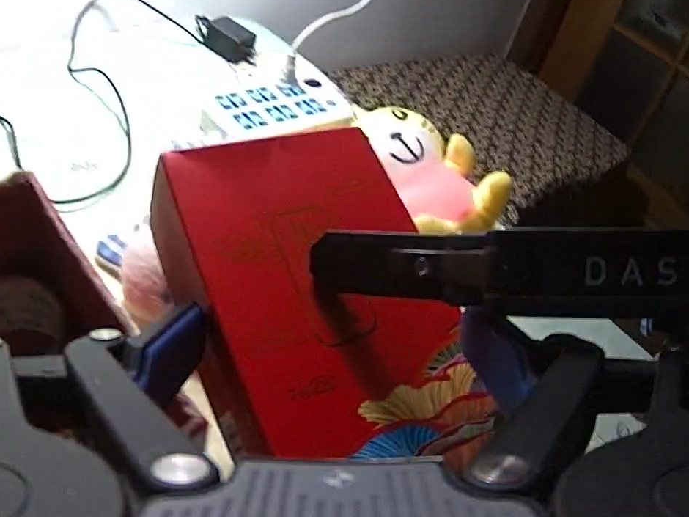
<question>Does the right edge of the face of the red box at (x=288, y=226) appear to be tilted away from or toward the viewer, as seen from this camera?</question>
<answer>away</answer>
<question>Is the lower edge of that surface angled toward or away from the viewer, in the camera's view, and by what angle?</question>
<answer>toward by 13°</answer>
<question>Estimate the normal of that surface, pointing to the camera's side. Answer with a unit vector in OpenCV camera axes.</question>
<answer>[0.36, -0.16, -0.92]</answer>
